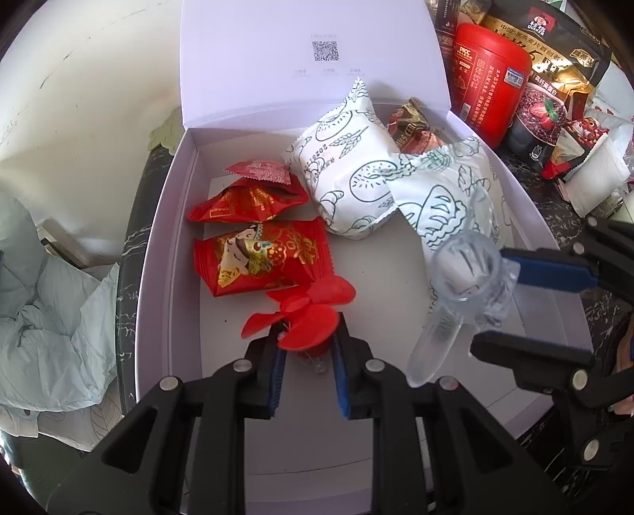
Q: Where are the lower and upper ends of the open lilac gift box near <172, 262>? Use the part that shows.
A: <173, 397> and <198, 130>
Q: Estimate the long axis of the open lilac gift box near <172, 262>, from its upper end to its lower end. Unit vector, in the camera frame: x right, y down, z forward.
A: (0.18, 0.88, -0.44)
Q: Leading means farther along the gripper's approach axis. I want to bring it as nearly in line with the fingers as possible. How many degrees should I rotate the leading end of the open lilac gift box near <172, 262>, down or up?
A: turn it 47 degrees down
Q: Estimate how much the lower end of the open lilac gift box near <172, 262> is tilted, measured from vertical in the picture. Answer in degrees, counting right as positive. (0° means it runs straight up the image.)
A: -5
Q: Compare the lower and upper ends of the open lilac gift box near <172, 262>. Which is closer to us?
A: lower
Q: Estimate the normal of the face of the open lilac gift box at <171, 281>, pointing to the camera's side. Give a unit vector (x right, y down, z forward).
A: (0.98, -0.18, 0.04)
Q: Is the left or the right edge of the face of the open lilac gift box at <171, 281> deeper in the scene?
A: right
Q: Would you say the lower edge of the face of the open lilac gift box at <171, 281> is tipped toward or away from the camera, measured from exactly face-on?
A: toward
